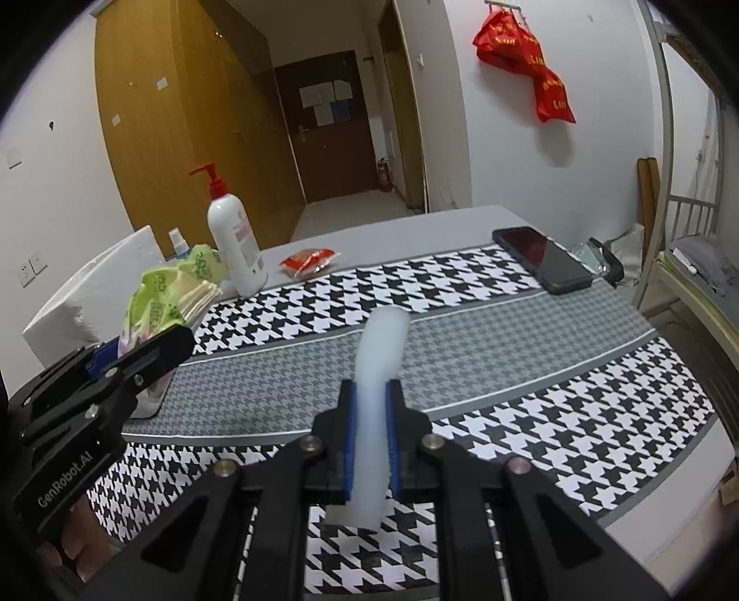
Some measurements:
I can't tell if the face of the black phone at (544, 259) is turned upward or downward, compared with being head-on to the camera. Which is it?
Upward.
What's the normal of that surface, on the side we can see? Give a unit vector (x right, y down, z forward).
x=-0.18, y=-0.79, z=-0.58
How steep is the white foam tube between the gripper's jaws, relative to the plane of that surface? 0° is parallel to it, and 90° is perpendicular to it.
14°.
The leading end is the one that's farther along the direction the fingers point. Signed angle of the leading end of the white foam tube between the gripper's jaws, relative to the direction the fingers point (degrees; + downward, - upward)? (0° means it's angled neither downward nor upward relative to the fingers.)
-39
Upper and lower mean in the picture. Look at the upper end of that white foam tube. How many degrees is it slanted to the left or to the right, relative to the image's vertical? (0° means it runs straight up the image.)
To the right by 5°.
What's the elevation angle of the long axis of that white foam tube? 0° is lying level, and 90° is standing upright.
15°.
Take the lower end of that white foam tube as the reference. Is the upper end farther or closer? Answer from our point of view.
Farther.
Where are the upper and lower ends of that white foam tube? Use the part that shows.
(382, 305) and (363, 529)
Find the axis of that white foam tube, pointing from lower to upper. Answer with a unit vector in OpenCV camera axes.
x=0.09, y=-0.78, z=0.62
